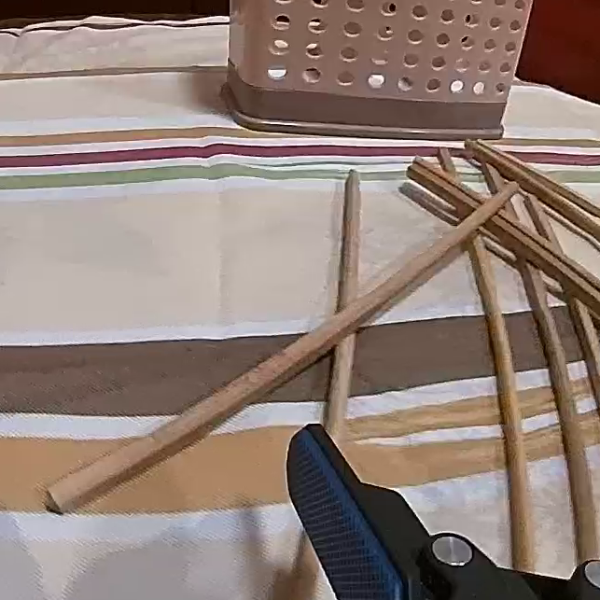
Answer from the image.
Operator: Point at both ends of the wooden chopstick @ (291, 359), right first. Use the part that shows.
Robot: (517, 188) and (47, 508)
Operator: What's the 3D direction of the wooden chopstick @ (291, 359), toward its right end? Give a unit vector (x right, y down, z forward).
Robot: [0.69, -0.42, 0.58]
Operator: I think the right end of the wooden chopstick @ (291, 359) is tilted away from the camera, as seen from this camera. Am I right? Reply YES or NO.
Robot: YES
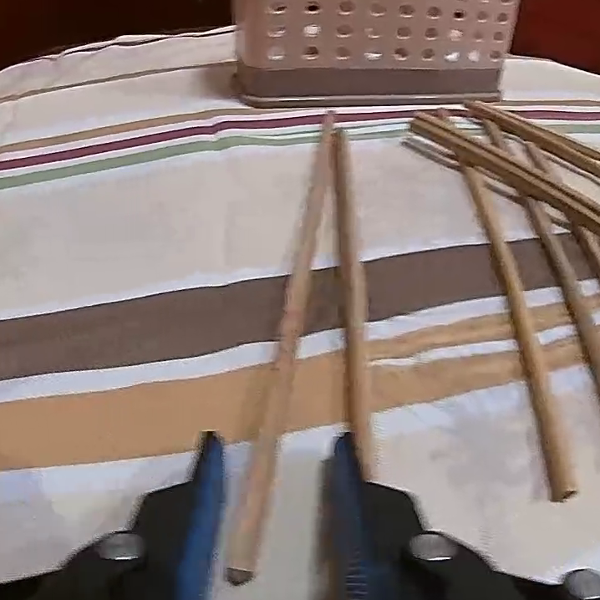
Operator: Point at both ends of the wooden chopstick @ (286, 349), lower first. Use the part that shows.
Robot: (237, 584) and (333, 113)
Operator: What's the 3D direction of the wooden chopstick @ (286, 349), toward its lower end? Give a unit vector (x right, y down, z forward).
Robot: [-0.14, 0.69, -0.71]
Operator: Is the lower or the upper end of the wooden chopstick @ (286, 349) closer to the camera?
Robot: Lower.
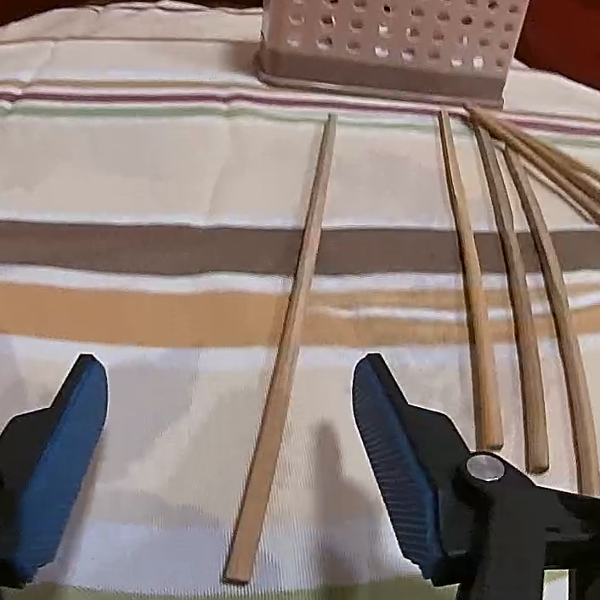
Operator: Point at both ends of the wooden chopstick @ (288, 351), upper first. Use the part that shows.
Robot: (331, 113) and (234, 584)
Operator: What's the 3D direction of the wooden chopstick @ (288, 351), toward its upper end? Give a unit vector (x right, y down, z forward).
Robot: [0.13, -0.70, 0.70]
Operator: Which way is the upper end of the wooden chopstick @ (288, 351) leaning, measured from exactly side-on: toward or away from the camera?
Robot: Away.
